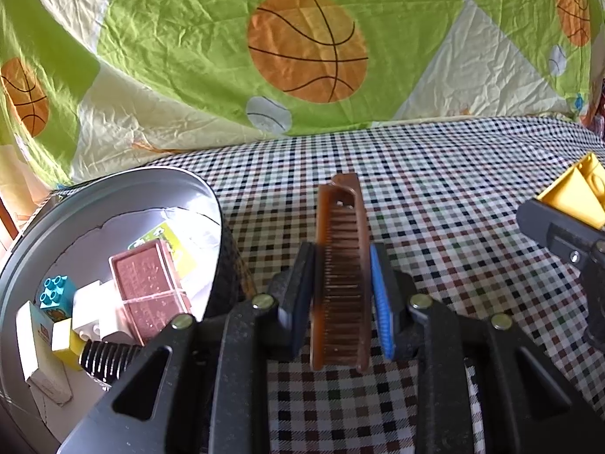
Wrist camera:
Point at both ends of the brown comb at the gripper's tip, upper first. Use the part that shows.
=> (341,172) and (344,372)
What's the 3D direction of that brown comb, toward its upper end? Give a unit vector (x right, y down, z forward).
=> (0.06, -0.91, 0.40)
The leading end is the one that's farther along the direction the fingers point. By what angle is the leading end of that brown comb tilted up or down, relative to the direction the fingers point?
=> Up by 41 degrees.
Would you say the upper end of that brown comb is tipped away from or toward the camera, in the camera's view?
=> Away.
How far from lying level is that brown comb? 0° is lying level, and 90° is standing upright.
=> 22 degrees.
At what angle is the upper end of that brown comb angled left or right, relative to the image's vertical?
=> Left by 1 degree.
